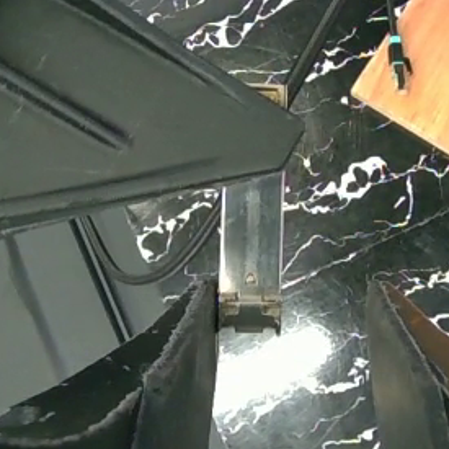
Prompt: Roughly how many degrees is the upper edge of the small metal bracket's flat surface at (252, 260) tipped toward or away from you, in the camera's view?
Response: 1 degree away

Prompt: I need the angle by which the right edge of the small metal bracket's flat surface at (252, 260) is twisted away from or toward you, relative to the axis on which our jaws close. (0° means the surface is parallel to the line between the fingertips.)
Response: 6 degrees away

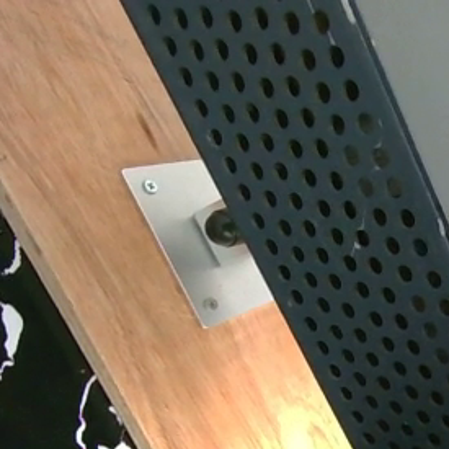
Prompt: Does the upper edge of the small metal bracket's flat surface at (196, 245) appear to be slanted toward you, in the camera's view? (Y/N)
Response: N

